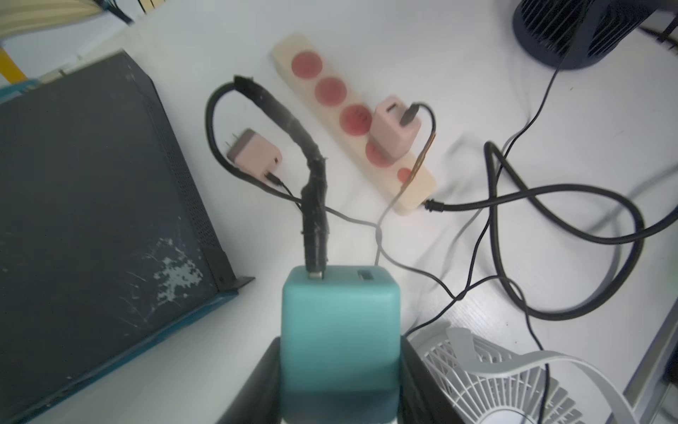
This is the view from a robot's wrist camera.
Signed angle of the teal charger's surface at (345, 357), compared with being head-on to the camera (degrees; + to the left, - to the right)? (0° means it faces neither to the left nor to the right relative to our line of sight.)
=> -4
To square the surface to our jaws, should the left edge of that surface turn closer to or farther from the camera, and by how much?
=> turn it 2 deg farther from the camera
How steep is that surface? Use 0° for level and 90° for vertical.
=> 16 deg
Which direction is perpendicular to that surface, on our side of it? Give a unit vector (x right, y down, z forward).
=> x=0.03, y=0.03, z=-1.00
